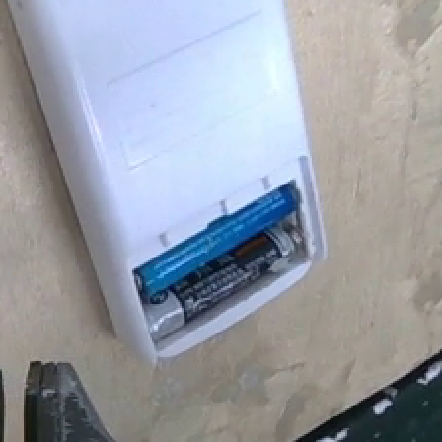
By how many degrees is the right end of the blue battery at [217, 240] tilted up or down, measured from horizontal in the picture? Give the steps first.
Ends: right [298, 193]; left [138, 286]
Result: 30° up
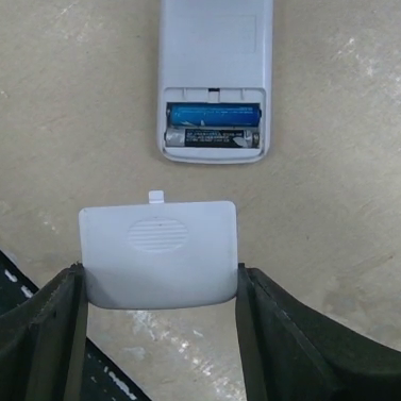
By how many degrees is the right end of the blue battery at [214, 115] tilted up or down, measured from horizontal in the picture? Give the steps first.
Ends: right [261, 117]; left [168, 114]
Result: 2° down
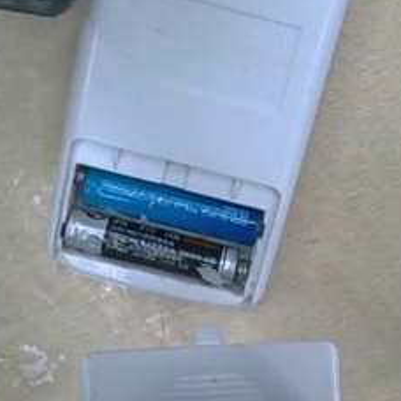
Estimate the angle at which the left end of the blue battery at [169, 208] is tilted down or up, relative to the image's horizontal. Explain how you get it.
Ends: left [74, 184]; right [262, 231]
Result: 14° up
